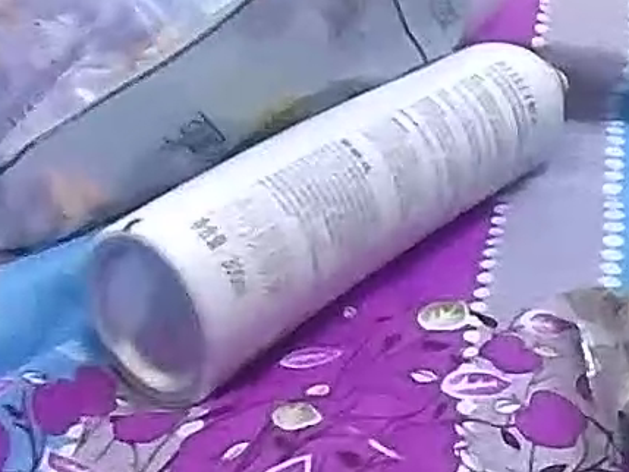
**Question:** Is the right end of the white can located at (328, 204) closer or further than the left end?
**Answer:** Further.

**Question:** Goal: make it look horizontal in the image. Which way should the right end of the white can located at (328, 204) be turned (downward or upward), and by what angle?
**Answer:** Turn it down by 31°.

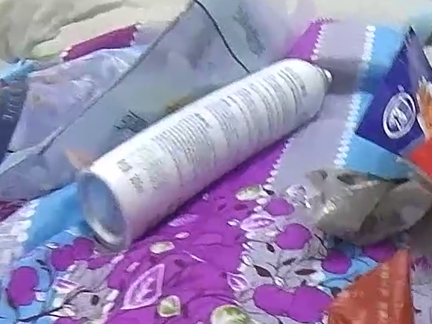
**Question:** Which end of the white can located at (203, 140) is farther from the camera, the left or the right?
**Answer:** Right.

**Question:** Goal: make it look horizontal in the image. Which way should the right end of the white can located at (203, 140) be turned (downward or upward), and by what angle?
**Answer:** Turn it down by 34°.

